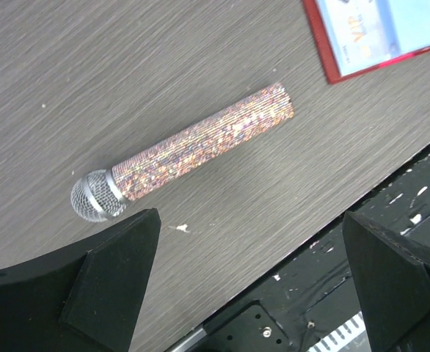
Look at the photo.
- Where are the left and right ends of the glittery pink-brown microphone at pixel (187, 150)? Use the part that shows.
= (75, 210) and (289, 96)
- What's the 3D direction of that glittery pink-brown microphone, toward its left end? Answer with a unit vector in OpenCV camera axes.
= [-0.88, 0.48, 0.04]
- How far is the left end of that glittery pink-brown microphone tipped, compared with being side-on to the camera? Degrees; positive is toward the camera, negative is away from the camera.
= -5
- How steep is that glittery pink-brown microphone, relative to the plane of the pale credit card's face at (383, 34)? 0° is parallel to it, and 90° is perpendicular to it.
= 3°
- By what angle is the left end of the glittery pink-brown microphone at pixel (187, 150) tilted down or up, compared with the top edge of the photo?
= down by 28°
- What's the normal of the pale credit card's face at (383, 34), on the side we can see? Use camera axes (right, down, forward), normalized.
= [-0.04, 0.12, -0.99]
